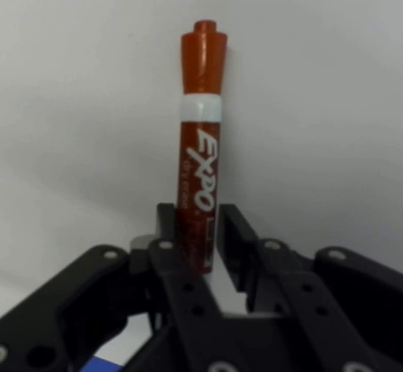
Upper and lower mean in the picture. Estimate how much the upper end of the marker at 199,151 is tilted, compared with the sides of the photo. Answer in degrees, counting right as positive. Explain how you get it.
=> Ends: upper 205,20; lower 194,272
Result: 2
